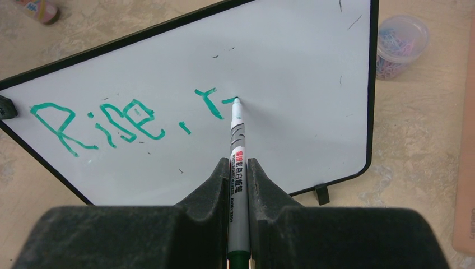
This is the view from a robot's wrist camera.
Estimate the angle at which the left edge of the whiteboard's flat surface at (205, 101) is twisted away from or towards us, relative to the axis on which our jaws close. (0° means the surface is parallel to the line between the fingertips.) Towards by 4 degrees.
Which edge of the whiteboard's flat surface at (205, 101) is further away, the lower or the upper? Lower.
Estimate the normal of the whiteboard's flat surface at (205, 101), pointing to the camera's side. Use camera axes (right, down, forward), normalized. [0.06, 0.59, -0.80]
